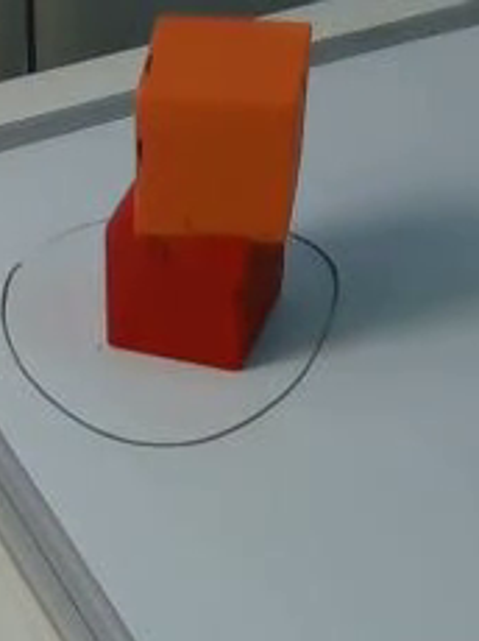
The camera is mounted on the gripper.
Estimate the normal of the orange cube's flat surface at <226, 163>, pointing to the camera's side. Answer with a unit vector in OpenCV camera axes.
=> [-0.16, 0.56, -0.81]
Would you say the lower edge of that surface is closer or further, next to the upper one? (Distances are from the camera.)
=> further
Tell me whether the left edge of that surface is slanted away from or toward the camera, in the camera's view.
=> away from the camera
